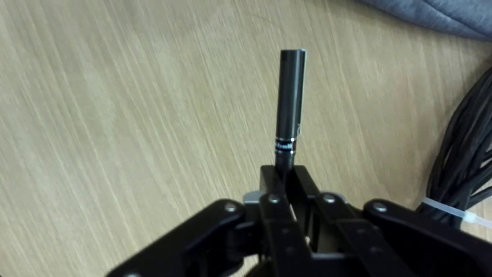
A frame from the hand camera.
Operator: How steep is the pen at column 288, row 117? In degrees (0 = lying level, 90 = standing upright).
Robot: 2 deg.
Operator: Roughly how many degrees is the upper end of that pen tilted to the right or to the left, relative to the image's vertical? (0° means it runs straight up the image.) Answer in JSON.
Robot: {"direction": "right", "degrees": 5}
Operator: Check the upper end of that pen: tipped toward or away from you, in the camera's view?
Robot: Toward.
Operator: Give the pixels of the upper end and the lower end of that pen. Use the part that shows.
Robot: column 295, row 49 and column 282, row 181
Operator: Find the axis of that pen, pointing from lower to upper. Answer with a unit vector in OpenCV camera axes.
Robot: (0.05, -0.97, -0.23)
